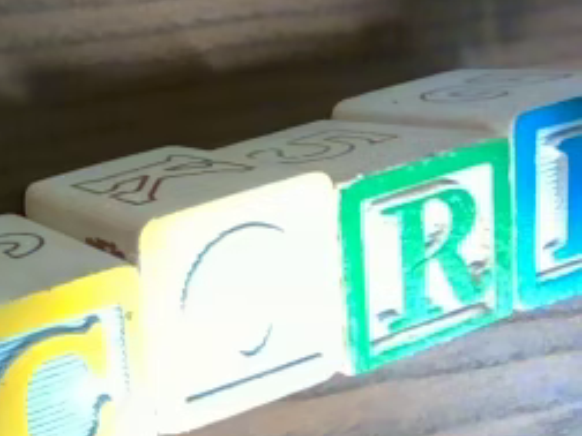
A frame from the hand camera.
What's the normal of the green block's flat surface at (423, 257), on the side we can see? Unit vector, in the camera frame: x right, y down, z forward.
[0.68, 0.14, -0.72]

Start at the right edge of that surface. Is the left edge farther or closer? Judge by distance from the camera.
closer

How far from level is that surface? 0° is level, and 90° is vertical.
2 degrees

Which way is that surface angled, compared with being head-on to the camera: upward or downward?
down

